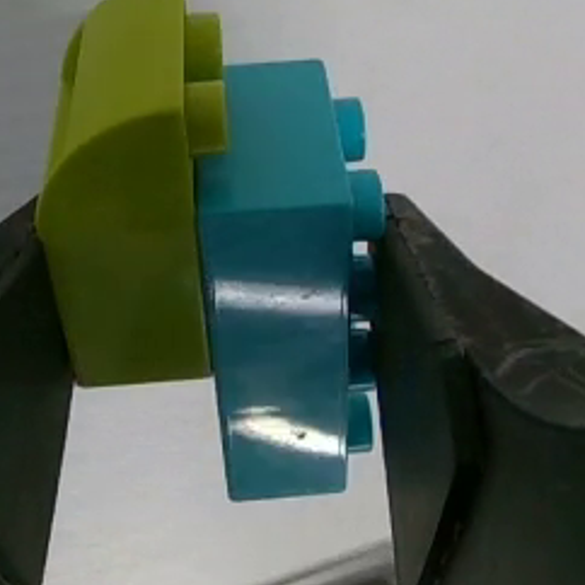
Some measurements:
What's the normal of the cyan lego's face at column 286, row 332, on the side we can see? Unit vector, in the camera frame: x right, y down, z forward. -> (0.12, 0.69, -0.72)
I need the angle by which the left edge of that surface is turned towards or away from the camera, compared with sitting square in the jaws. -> towards by 6°
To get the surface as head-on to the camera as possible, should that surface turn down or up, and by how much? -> turn it up by 46°
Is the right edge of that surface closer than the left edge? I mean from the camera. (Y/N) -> N
